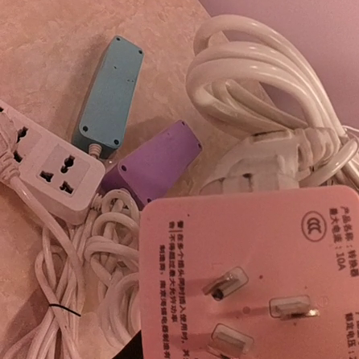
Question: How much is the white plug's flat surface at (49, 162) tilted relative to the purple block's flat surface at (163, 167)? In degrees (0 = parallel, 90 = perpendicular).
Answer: 7°

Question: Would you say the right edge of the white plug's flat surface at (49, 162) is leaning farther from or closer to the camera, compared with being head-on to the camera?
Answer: farther

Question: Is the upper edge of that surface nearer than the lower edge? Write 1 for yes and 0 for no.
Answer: 0

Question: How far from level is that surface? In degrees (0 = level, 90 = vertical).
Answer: 5°

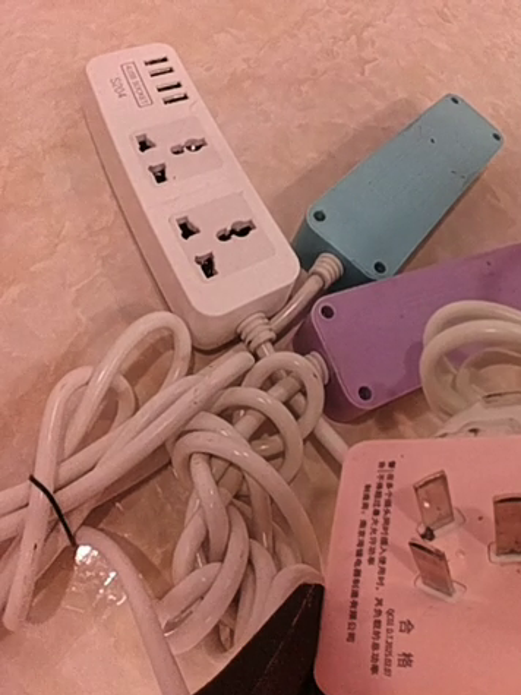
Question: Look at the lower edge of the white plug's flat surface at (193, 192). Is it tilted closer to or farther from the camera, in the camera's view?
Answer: closer

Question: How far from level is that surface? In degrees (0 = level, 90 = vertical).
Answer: 4°

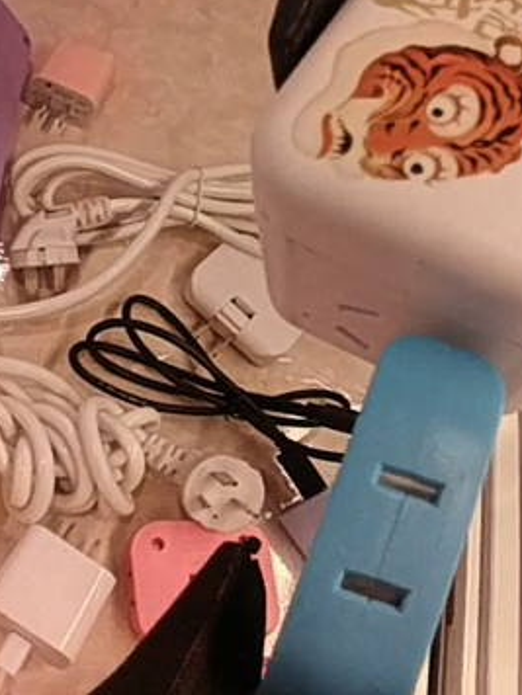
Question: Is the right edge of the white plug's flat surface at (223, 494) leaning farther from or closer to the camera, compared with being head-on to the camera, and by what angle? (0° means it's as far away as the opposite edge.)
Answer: 15° farther

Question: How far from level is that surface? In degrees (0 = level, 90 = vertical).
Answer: 31°

